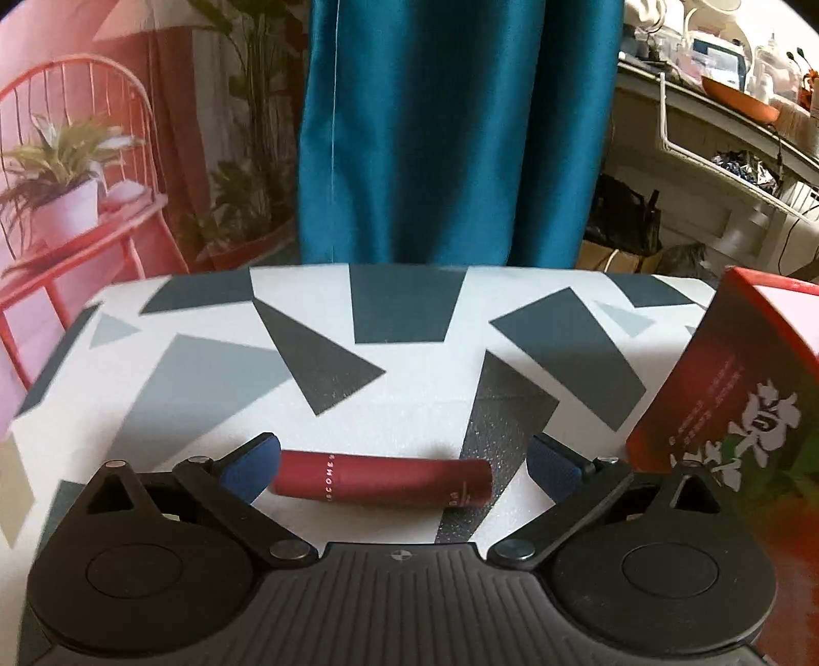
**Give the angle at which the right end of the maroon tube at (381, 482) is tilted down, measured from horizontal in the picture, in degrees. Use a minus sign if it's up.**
4

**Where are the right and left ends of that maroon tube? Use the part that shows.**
(492, 485) and (270, 470)

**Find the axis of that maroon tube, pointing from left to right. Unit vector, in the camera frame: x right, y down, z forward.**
x=1.00, y=0.07, z=0.03

